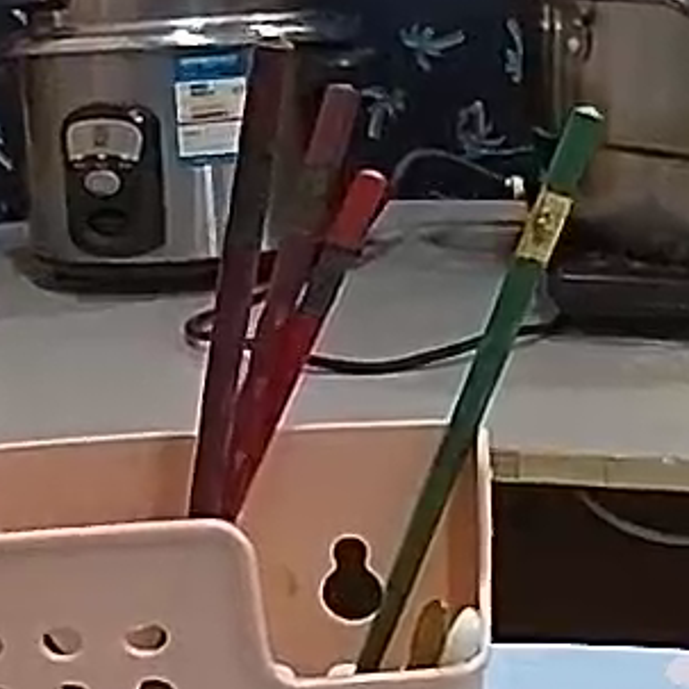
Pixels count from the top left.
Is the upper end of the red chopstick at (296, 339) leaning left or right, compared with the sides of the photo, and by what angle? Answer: Right by 24 degrees.
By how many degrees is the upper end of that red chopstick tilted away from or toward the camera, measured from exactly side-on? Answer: Away by 4 degrees.
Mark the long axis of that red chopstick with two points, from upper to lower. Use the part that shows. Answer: (374, 168) and (220, 512)
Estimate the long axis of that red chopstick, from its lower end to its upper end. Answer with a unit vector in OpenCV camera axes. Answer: [0.40, -0.91, 0.09]
